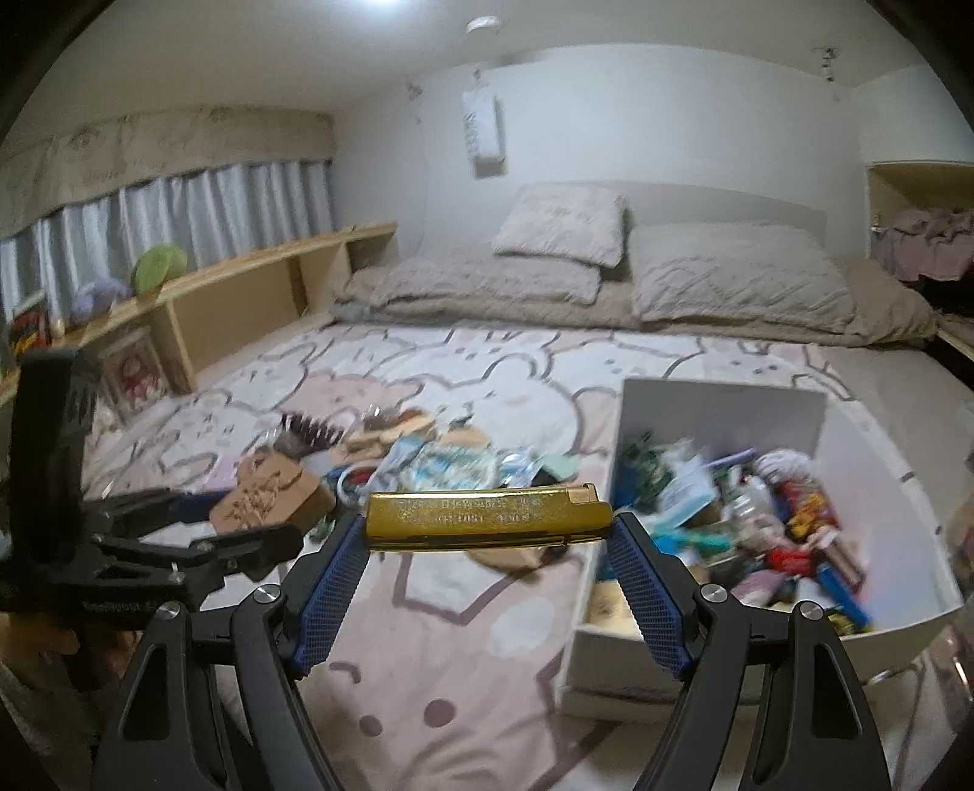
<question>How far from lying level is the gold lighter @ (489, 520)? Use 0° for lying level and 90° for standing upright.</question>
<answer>6 deg</answer>
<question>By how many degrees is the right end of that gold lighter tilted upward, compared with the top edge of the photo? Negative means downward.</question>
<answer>2</answer>
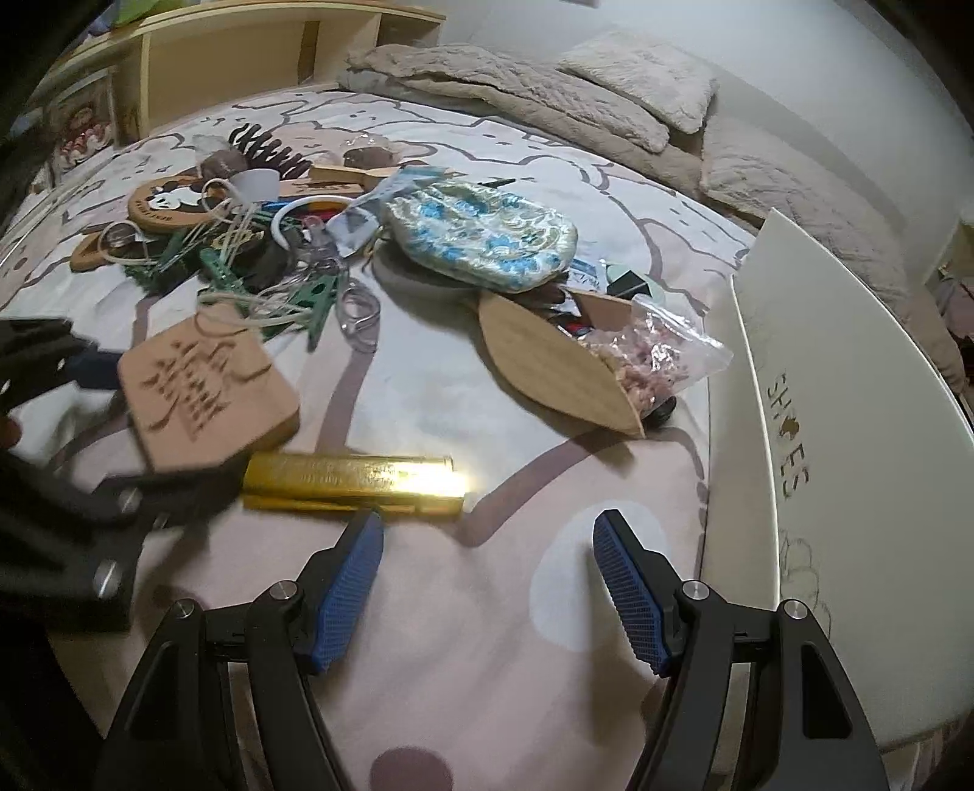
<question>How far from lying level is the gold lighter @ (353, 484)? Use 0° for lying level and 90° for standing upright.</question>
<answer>1 deg</answer>
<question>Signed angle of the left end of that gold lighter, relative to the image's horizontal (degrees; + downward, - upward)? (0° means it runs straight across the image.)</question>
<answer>-2</answer>
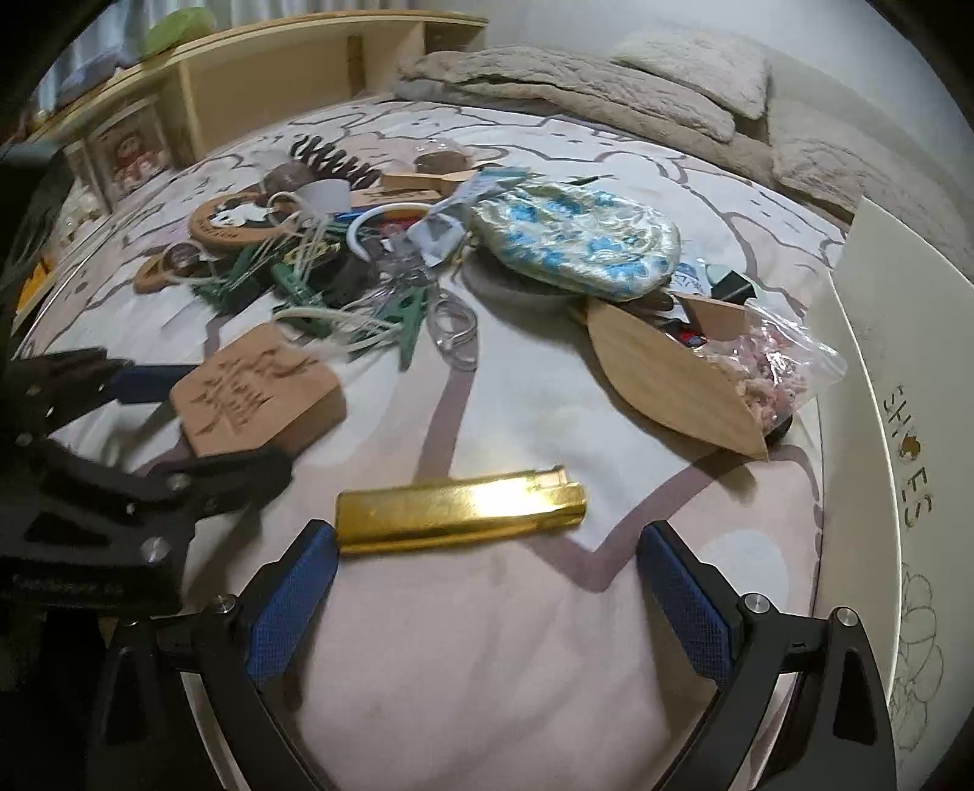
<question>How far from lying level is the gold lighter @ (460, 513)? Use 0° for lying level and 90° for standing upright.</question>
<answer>1 deg</answer>
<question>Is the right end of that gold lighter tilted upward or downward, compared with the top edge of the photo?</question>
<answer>upward</answer>
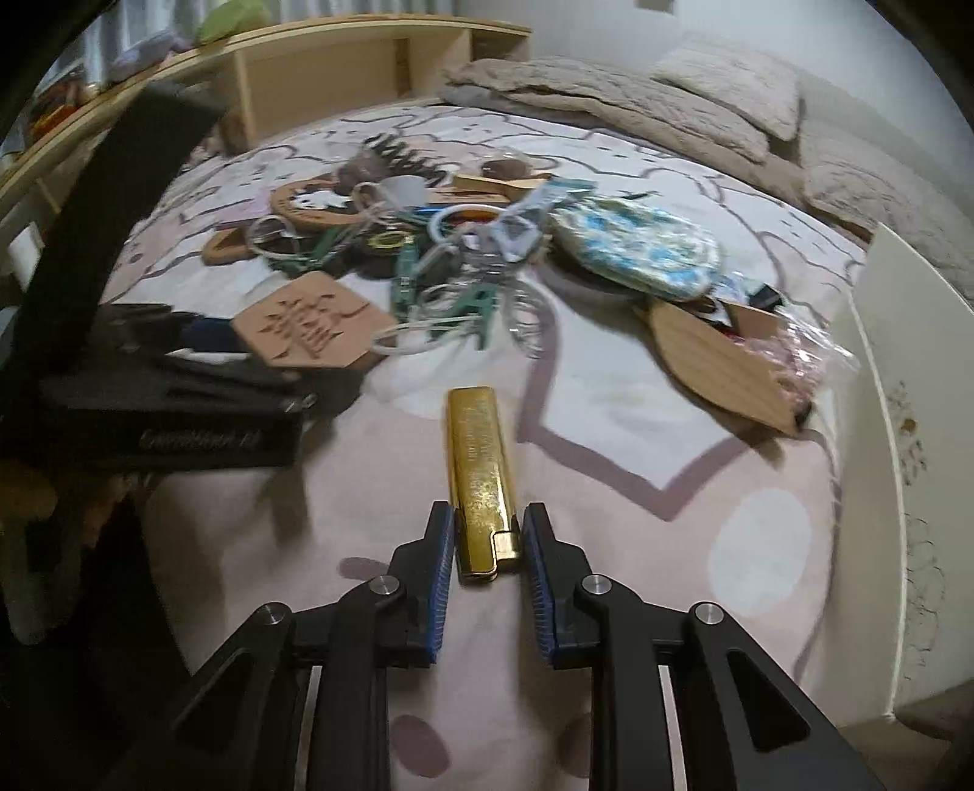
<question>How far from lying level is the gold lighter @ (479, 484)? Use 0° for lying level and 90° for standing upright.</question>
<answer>2 deg</answer>
